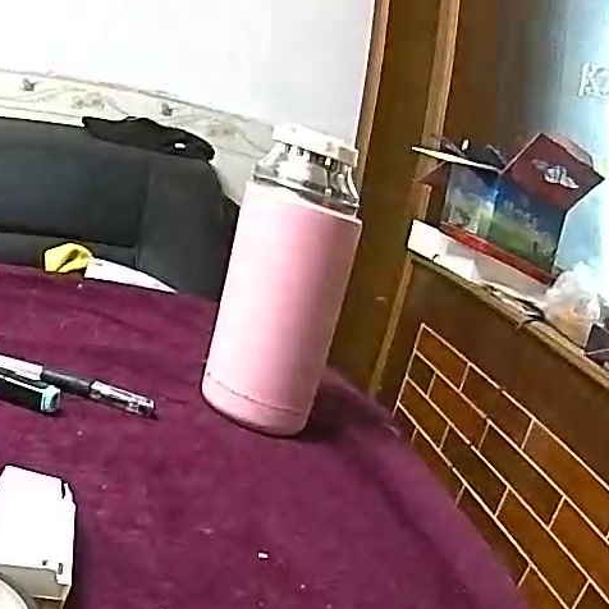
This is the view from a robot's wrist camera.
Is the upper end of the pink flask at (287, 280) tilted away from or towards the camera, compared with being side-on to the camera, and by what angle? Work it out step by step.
Ends: upper (315, 131); lower (249, 429)
Axis, lower to upper (right, down, forward): [0.29, -0.95, -0.14]
Result: 7° towards
